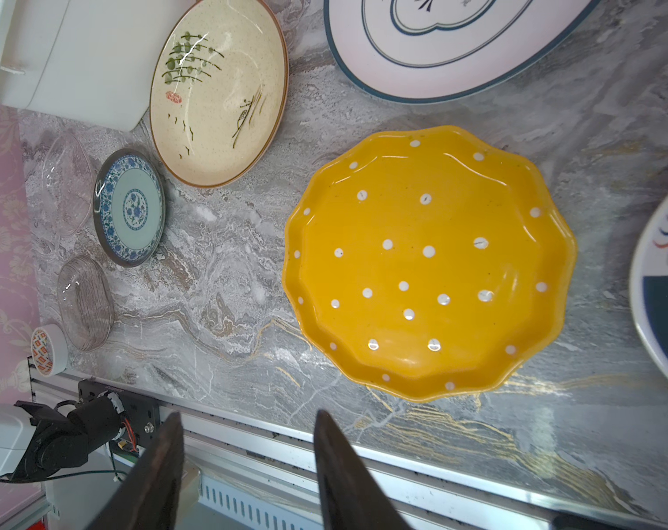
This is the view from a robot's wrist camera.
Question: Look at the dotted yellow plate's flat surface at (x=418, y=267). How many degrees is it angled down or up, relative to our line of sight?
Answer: down by 6 deg

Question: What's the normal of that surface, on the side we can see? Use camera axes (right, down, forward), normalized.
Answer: (-0.27, 0.09, -0.96)

